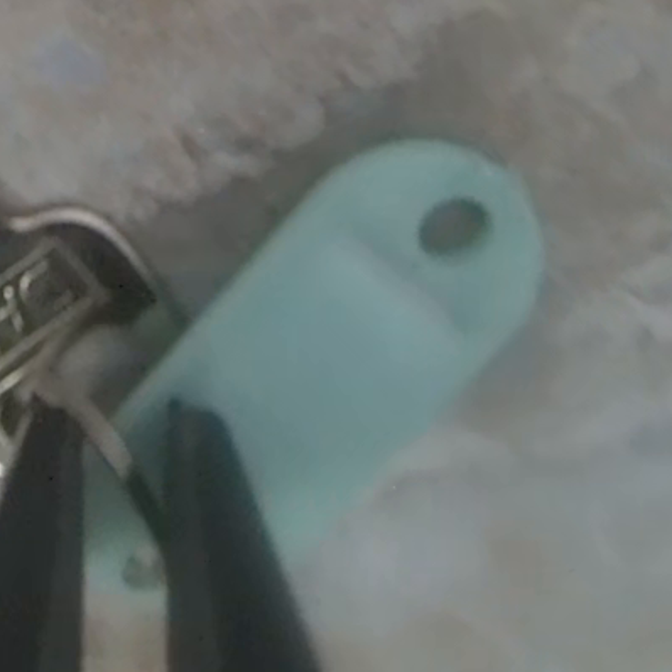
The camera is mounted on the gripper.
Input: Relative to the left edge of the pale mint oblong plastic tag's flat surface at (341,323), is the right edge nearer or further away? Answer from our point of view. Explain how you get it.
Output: Normal (right, down, forward): [0.17, 0.63, -0.76]
Result: further away
